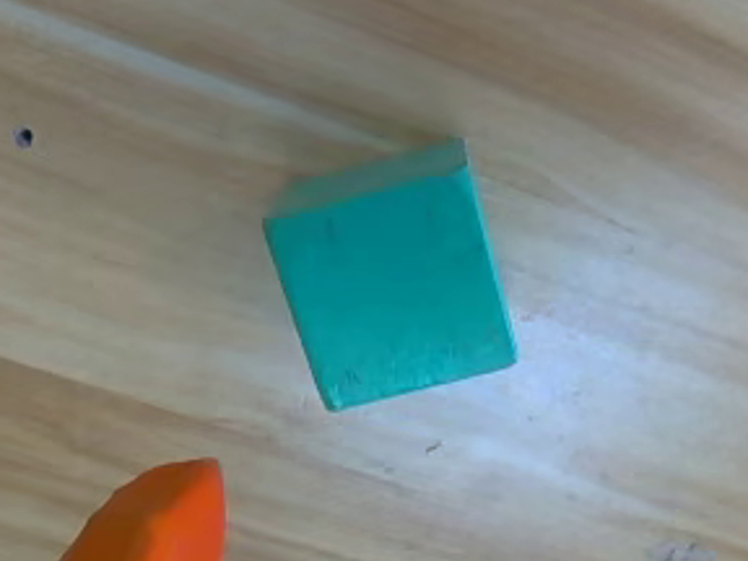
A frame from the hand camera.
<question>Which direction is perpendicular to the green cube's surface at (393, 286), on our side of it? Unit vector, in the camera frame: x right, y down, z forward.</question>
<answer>(-0.06, 0.24, -0.97)</answer>
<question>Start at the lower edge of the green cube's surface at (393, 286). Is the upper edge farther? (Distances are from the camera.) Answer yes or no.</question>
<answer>no</answer>
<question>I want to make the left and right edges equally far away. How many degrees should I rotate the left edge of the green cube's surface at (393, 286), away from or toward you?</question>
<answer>turn it toward me by 3 degrees</answer>
